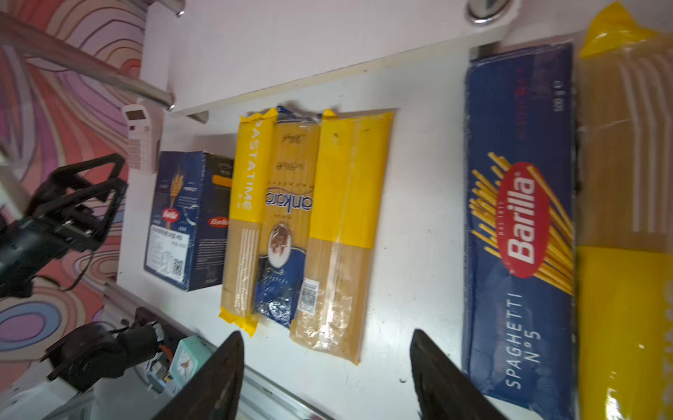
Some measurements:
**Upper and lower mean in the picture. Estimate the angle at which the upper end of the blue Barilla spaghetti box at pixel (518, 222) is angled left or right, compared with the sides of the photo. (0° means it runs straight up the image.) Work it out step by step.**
Ends: upper (520, 45); lower (515, 407)
Result: Right by 1 degree

